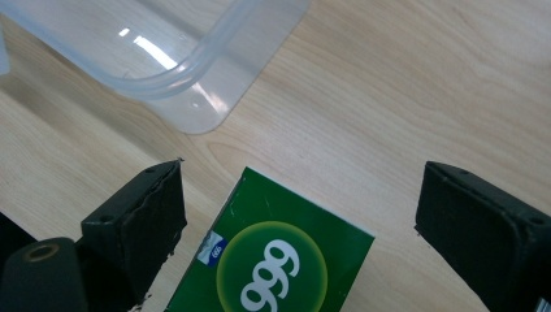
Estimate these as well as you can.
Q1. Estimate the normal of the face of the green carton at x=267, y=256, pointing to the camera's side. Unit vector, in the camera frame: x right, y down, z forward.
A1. [0.00, -0.16, -0.99]

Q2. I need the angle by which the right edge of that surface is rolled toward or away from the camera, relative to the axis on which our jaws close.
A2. toward by 1 degree

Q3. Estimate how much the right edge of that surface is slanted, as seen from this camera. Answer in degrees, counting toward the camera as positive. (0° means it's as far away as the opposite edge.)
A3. 2

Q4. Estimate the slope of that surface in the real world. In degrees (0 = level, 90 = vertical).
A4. 2 degrees

